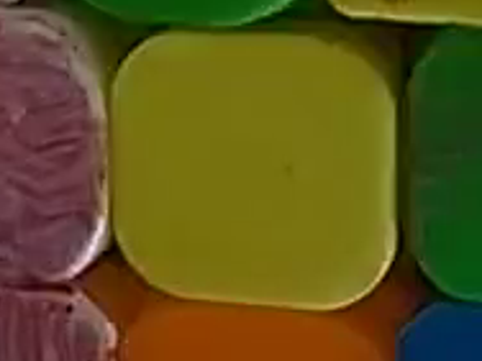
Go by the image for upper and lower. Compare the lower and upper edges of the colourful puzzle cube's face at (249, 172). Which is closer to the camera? Upper.
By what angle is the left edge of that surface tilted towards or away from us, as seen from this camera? Away by 13 degrees.
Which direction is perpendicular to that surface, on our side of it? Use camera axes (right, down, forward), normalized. (-0.22, 0.30, -0.93)
